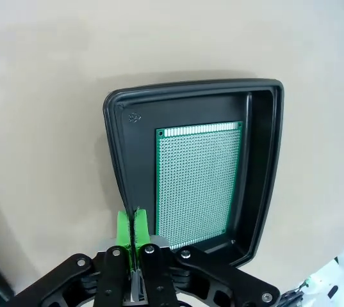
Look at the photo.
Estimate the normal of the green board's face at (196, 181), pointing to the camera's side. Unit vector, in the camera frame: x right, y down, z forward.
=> (0.36, 0.34, -0.87)
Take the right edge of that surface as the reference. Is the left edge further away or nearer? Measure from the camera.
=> nearer
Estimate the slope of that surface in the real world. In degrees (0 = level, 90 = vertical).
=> 1°
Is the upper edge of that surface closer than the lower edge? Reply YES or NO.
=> YES
